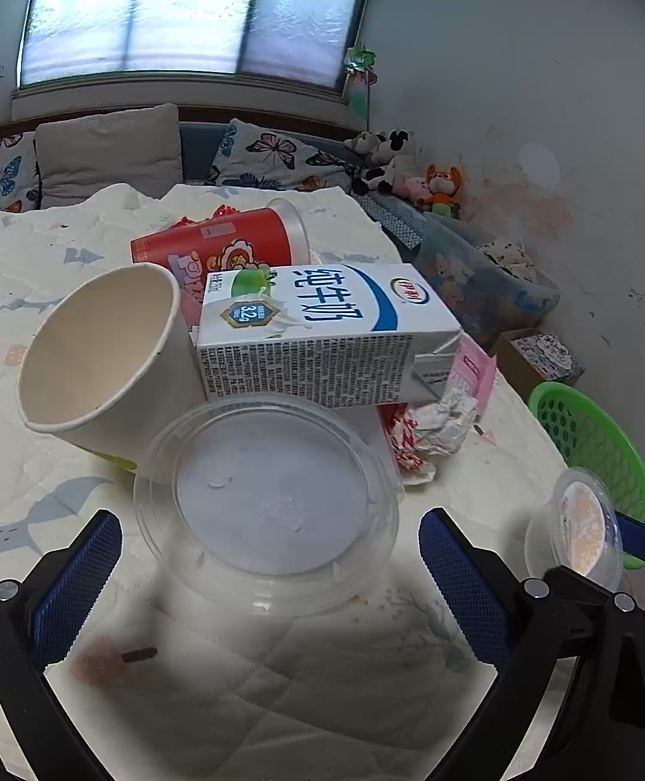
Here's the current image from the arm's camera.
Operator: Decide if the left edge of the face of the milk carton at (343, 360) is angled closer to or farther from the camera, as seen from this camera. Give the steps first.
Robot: Normal (right, down, forward): [0.18, 0.66, -0.72]
Result: closer
